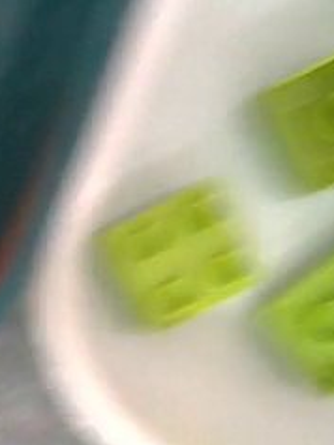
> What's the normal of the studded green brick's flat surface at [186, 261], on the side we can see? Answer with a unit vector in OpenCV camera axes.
[0.40, -0.04, -0.92]
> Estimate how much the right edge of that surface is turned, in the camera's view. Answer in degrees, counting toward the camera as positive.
-25
